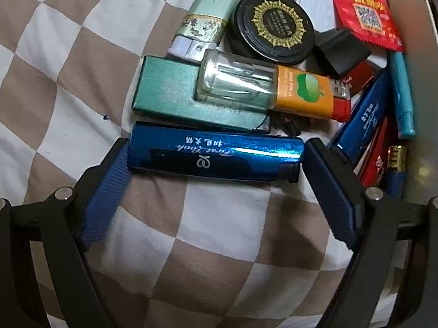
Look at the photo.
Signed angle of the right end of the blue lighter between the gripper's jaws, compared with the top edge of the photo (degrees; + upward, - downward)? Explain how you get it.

Ends: right (302,160); left (129,145)
Result: -5

